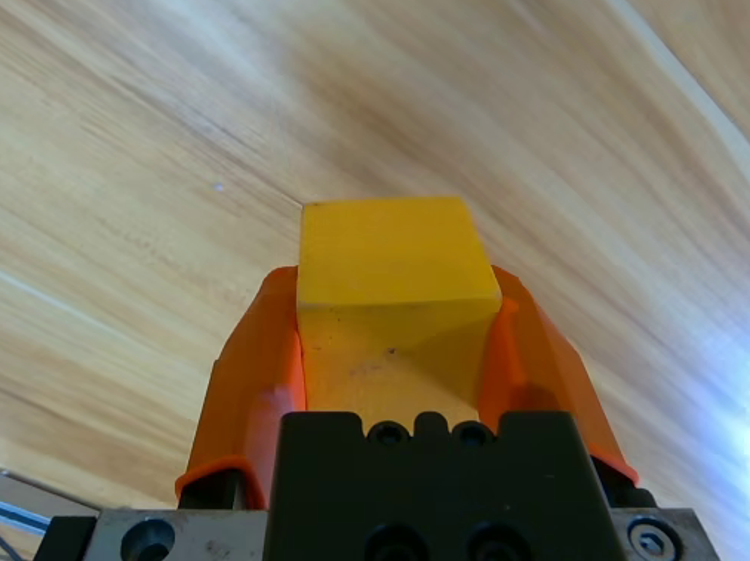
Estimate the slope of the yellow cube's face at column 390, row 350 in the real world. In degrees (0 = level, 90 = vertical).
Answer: 2 deg.
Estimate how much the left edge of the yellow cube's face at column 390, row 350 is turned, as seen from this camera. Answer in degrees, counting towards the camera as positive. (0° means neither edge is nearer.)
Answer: 5
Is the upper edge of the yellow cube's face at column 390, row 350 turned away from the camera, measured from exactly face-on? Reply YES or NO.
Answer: NO
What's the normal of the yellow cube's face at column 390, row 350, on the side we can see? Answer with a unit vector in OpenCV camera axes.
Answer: [0.05, 0.60, -0.80]
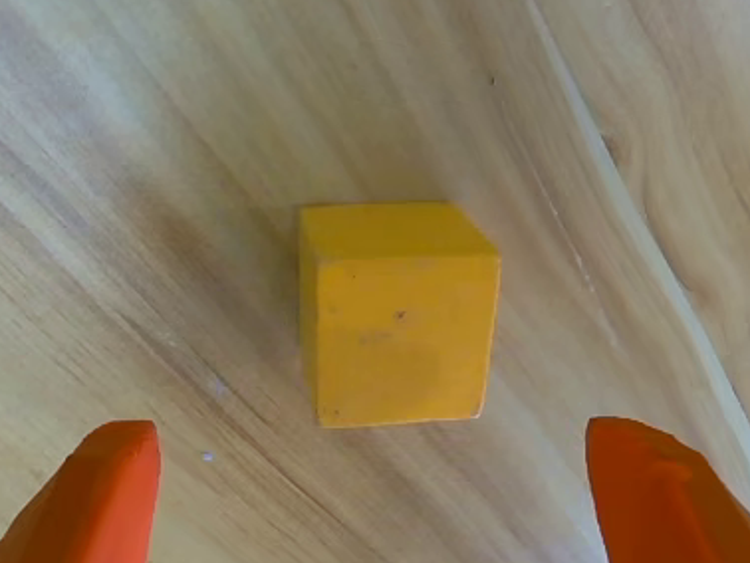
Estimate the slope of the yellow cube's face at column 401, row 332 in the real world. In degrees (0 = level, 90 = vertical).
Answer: 1 deg.
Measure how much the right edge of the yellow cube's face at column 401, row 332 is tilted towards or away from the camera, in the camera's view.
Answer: Away from the camera by 15 deg.
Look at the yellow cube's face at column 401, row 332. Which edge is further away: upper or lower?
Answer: The lower edge.
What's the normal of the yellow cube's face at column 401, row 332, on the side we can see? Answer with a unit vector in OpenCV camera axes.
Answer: [0.21, 0.37, -0.91]
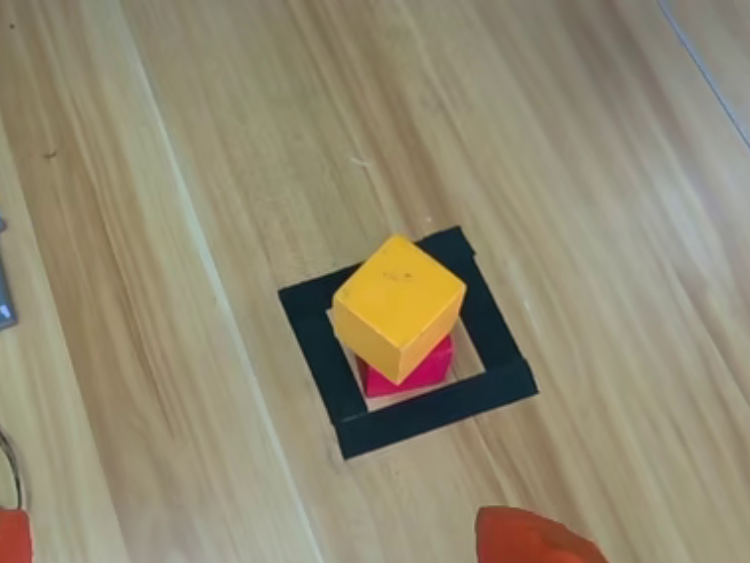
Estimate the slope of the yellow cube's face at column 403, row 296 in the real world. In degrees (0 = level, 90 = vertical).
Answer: 1 deg.
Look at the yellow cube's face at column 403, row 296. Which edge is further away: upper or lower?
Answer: The upper edge.
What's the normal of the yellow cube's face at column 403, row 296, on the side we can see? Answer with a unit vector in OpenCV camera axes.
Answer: [0.05, -0.47, -0.88]
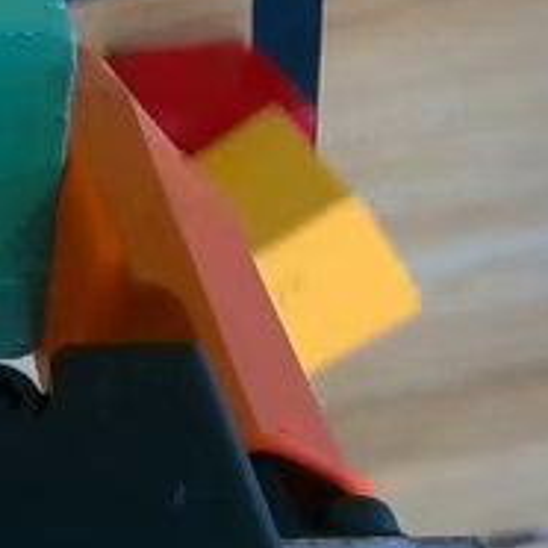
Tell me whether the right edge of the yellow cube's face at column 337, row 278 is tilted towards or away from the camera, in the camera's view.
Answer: Away from the camera.
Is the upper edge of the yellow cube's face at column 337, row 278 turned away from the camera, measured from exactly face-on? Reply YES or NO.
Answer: NO
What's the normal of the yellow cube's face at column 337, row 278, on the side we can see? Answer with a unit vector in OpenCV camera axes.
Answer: [0.42, 0.57, -0.70]
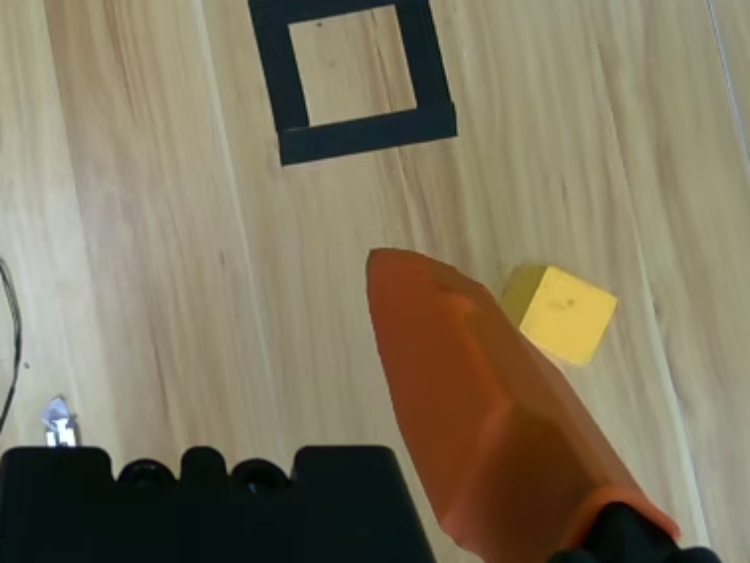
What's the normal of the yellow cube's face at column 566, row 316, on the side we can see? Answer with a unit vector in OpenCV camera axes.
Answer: [0.24, 0.02, -0.97]
